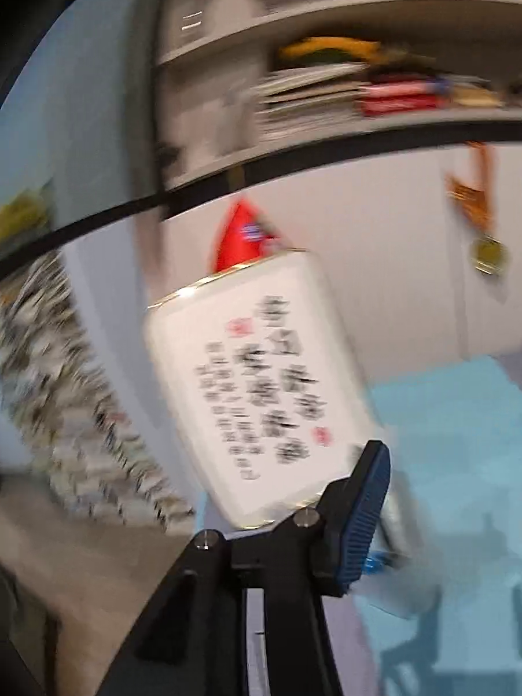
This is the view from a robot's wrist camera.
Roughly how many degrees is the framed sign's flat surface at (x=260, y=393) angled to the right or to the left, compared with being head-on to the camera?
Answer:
3 deg to the left.
